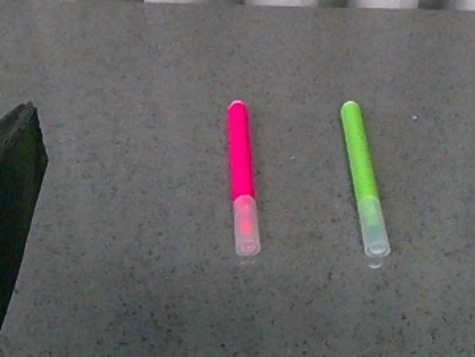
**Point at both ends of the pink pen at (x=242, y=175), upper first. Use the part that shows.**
(x=236, y=100) and (x=248, y=256)

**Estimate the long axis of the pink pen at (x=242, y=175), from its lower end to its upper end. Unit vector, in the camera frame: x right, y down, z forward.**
(-0.05, -0.74, 0.67)

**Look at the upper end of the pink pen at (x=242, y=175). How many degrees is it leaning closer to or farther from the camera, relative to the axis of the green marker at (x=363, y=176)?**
0°

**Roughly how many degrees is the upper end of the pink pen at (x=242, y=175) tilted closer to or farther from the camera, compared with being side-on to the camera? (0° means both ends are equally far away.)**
farther by 43°

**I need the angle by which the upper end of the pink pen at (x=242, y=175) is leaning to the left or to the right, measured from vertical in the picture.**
left by 4°

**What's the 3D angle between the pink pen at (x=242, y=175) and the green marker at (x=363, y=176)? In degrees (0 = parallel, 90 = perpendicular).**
4°

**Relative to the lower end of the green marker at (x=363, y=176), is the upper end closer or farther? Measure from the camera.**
farther

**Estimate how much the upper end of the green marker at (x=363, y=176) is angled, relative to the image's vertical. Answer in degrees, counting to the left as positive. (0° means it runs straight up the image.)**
11

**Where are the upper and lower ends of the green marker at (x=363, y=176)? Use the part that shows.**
(x=348, y=102) and (x=378, y=257)

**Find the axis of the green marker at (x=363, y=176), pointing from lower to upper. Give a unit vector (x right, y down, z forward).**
(0.02, -0.74, 0.67)

